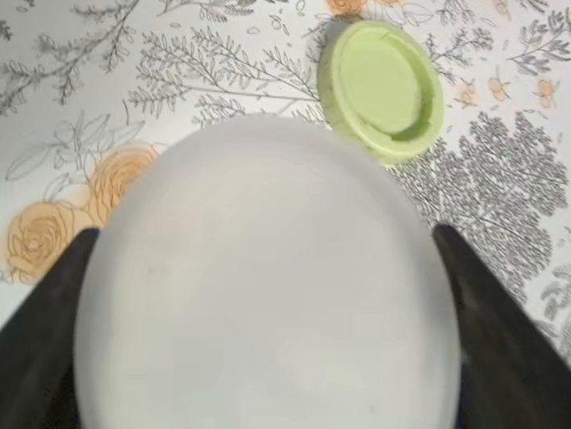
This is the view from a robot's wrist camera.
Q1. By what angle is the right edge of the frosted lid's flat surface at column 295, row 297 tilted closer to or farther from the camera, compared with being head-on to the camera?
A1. farther by 7°

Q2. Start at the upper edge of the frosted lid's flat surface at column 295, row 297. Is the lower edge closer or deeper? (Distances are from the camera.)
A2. closer

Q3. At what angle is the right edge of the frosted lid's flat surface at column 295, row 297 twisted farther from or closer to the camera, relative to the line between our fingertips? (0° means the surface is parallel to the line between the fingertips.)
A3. farther by 4°

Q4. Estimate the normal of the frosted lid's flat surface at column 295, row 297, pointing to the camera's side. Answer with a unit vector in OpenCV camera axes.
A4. (0.11, -0.25, -0.96)

